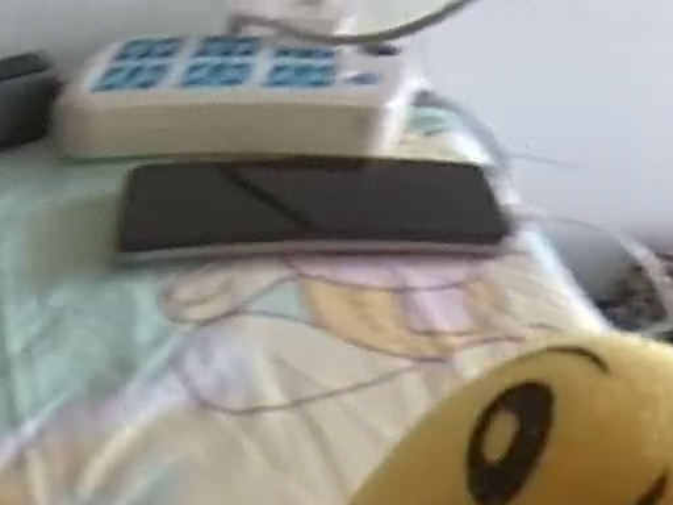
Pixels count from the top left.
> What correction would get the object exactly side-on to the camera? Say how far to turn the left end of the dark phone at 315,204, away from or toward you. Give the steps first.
Ends: left 119,212; right 512,215
Axis, right to left (right, down, forward): (-1.00, -0.08, -0.04)
Result: turn it 1° away from me
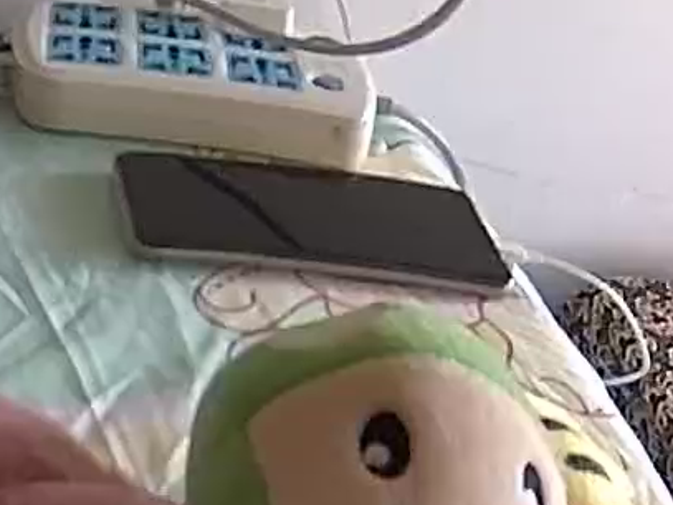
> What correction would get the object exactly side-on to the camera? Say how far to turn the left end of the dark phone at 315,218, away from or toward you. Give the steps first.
Ends: left 114,196; right 512,253
Axis, right to left (right, down, forward): (-0.98, -0.11, -0.15)
Result: turn it 8° away from me
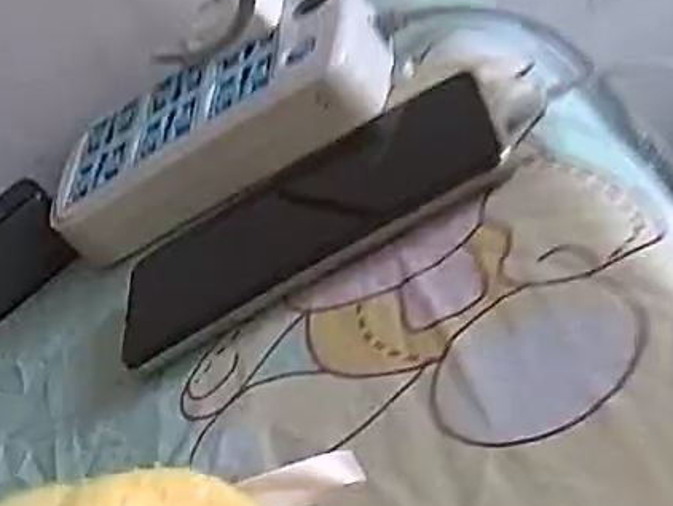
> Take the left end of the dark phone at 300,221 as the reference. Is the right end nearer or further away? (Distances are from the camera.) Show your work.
Ends: right 497,116; left 107,336
Axis, left to right (right, down, forward): (0.84, -0.48, -0.25)
Result: nearer
